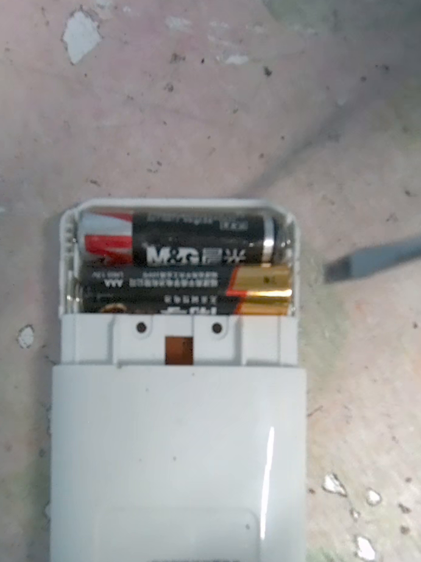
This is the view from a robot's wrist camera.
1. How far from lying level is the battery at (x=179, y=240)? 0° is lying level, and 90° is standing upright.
1°
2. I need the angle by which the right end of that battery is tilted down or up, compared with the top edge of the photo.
Down by 1°
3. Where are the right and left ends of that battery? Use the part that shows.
(x=282, y=242) and (x=77, y=239)
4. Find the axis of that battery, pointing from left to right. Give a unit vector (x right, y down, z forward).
x=1.00, y=0.03, z=0.09
